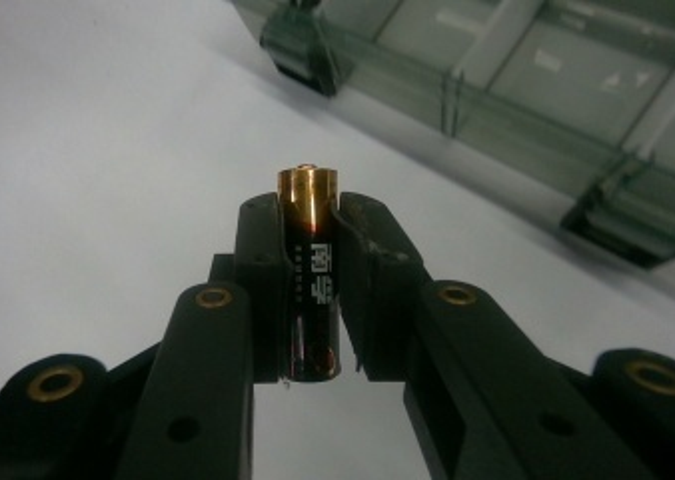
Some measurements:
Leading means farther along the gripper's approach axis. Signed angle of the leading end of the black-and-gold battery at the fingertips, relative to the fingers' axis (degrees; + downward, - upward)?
-70
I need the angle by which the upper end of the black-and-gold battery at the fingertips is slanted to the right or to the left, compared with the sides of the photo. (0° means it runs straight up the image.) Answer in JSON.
{"direction": "left", "degrees": 3}
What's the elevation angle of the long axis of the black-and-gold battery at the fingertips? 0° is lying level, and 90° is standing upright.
10 degrees
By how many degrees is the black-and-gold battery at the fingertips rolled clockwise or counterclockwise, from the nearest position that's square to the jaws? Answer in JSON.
{"direction": "CCW", "degrees": 3}
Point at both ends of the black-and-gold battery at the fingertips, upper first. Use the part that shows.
307,164 and 318,381
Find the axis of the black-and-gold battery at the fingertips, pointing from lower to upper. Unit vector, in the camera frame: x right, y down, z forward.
(-0.05, -1.00, 0.03)
